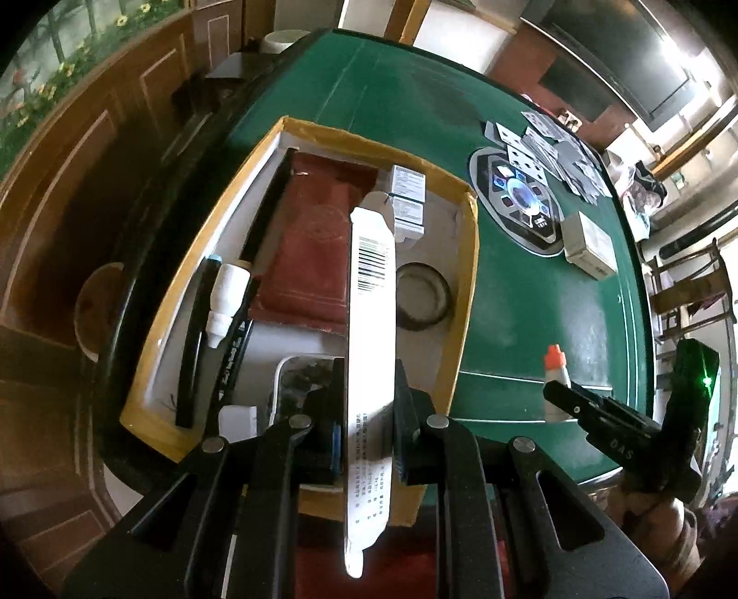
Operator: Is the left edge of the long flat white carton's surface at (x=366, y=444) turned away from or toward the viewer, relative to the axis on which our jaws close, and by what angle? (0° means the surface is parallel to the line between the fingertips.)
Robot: Toward the viewer by 36 degrees.
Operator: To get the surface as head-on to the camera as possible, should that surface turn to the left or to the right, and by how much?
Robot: Turn it to the left by 39 degrees.
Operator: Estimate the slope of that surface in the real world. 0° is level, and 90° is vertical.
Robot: 25 degrees.
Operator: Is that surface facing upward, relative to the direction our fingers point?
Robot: Yes.
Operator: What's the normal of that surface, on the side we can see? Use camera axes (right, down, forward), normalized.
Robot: x=0.60, y=-0.10, z=-0.79
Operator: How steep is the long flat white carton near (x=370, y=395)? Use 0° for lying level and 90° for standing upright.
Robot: 8 degrees.
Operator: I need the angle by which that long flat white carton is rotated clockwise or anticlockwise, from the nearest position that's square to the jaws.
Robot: Clockwise by 1 degree.
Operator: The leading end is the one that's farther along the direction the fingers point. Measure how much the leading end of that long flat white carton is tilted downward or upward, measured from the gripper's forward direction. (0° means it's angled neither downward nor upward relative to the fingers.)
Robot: Upward by 65 degrees.
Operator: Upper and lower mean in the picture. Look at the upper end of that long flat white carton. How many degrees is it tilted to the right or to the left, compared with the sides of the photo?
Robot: To the right by 2 degrees.
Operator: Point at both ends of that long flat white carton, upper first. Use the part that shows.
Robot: (x=375, y=207) and (x=363, y=578)
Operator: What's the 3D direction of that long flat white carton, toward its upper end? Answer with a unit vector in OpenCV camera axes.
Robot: x=0.03, y=-0.99, z=0.17
